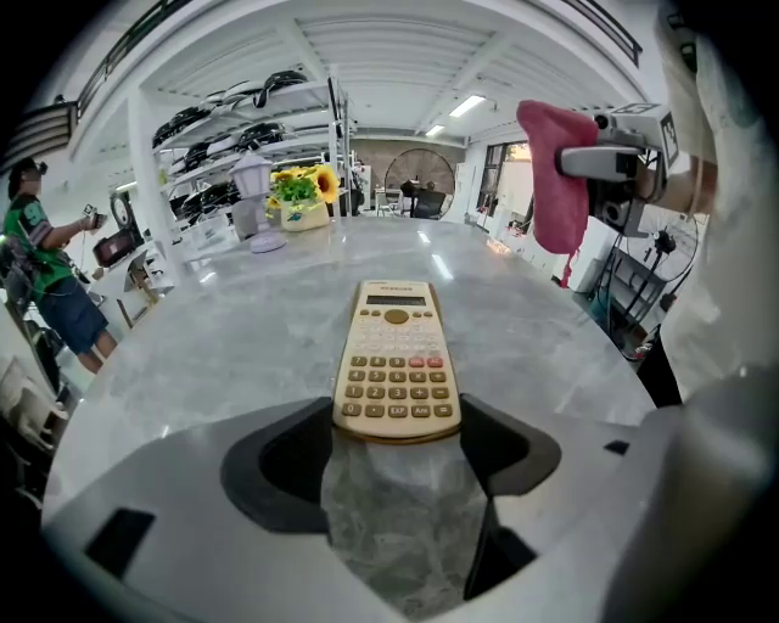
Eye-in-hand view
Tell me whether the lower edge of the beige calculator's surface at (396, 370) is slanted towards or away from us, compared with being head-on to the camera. towards
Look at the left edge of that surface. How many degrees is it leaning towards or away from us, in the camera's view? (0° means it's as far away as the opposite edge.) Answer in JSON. {"direction": "towards", "degrees": 4}
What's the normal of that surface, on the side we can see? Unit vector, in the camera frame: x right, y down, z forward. (0.03, -0.77, -0.63)
